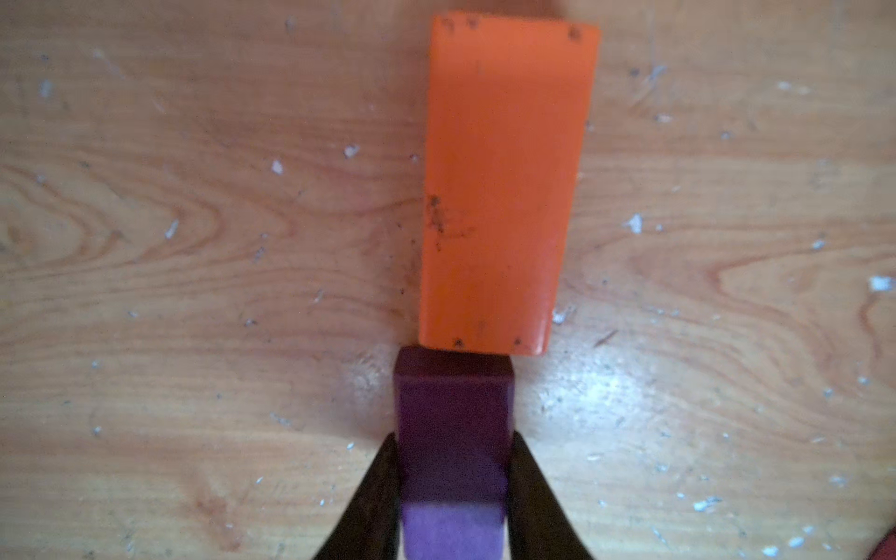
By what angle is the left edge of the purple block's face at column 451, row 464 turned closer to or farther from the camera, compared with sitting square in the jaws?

1° farther from the camera

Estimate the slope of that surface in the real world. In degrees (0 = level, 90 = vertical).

4°

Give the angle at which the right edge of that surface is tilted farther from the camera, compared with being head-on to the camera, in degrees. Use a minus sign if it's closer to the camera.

-1

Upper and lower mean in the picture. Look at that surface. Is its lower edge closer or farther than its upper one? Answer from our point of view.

farther

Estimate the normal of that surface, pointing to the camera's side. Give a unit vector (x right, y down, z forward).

[-0.03, 0.27, -0.96]

